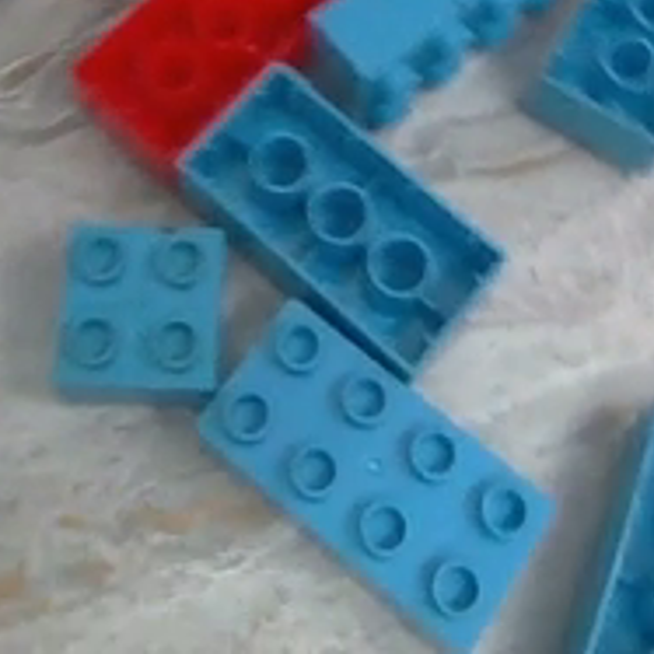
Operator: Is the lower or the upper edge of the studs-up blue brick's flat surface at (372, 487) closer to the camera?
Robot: the lower edge
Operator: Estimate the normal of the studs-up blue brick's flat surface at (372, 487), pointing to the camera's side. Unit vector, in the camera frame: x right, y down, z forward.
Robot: [0.07, -0.24, -0.97]
